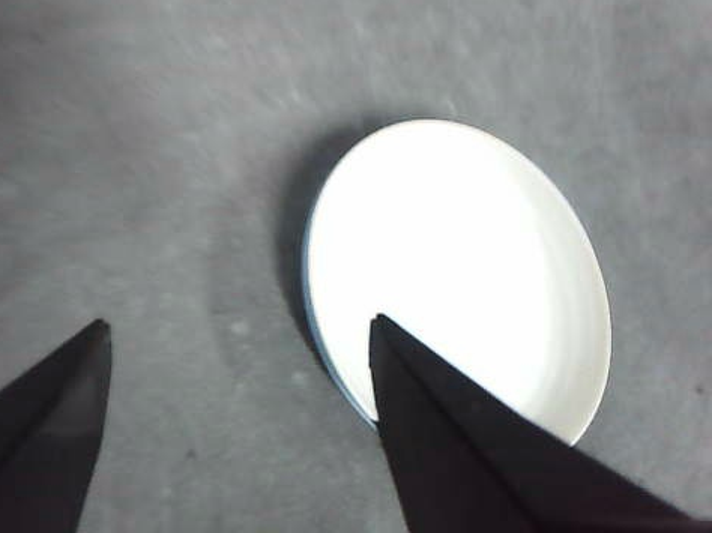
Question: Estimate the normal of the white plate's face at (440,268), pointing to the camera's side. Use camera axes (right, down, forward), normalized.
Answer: (0.46, -0.15, -0.88)

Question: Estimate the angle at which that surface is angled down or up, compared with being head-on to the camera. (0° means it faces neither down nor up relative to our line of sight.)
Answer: 10 degrees up

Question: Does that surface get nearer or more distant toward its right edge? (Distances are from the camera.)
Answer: More distant

